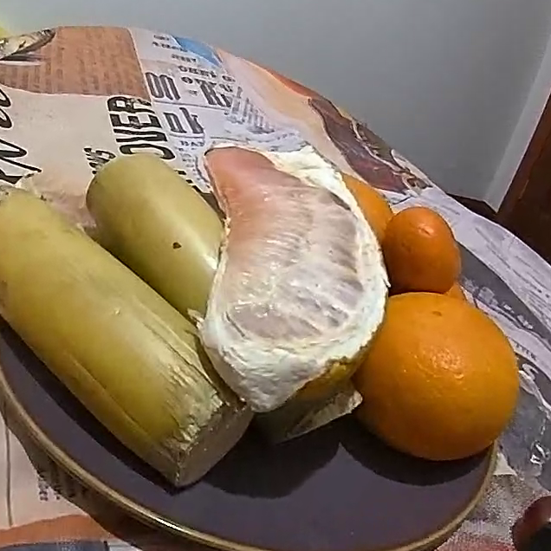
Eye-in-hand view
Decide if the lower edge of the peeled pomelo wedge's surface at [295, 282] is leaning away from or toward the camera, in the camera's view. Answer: toward
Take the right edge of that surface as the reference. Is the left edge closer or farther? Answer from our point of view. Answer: closer
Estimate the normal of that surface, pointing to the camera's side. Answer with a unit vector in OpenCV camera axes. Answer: (0.24, -0.70, -0.67)
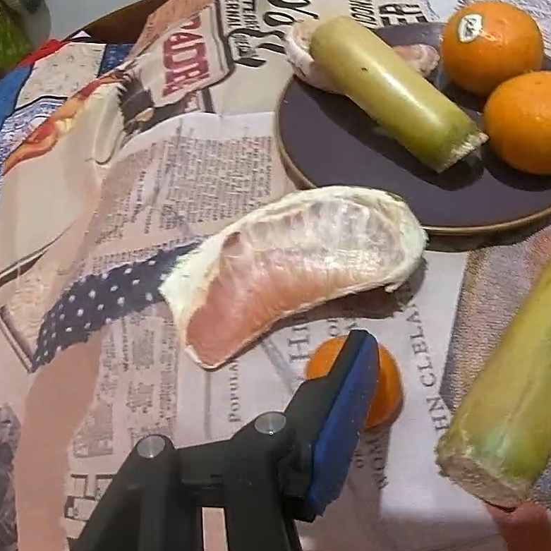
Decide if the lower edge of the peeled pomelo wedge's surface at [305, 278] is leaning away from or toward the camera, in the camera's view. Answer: toward
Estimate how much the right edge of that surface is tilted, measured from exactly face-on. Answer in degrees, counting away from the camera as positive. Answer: -16
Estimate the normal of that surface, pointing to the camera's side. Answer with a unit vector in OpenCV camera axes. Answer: (-0.33, -0.19, -0.92)
